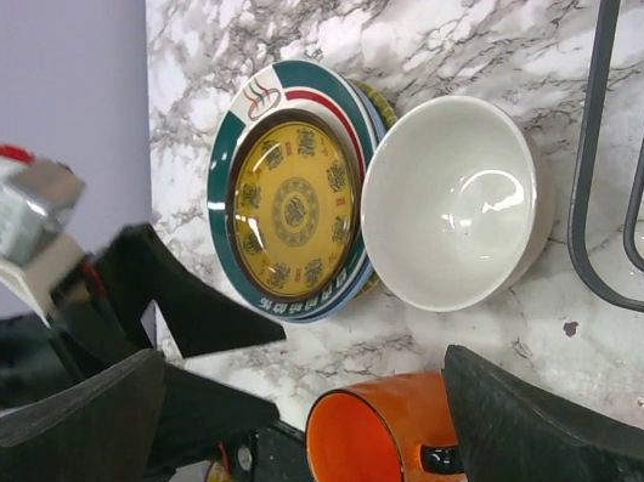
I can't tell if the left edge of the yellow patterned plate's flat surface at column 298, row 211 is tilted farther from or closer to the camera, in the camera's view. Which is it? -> Farther
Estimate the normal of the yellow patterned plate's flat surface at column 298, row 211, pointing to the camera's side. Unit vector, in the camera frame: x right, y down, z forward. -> [-0.69, 0.01, -0.72]
